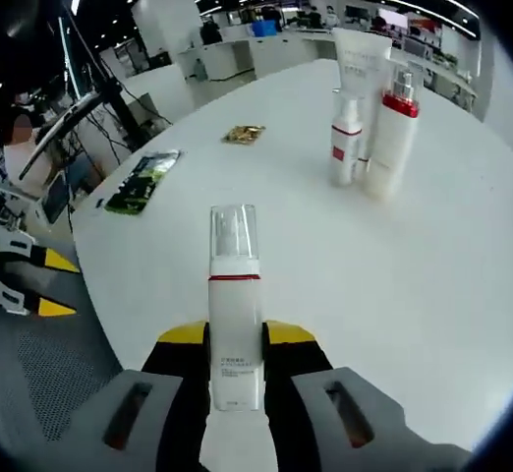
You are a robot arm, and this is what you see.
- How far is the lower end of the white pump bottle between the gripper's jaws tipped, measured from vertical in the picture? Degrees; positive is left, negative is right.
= -1
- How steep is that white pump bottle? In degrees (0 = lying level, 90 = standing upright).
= 16 deg
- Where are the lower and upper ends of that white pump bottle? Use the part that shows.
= 237,411 and 233,204
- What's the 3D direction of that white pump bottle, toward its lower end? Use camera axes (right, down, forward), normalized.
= x=0.04, y=0.96, z=-0.27
